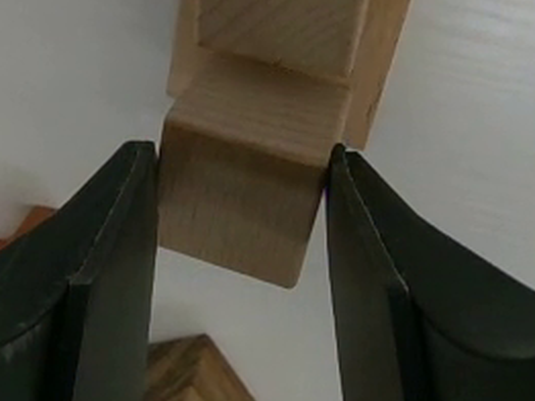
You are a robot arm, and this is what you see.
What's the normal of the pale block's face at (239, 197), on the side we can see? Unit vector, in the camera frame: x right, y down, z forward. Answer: x=-0.24, y=0.59, z=-0.77
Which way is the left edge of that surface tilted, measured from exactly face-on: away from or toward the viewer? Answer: Away.
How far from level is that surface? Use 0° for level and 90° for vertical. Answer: 4°.
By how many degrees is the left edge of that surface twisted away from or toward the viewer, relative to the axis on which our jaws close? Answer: Away by 15°.
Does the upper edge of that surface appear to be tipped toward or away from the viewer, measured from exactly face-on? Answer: Toward.
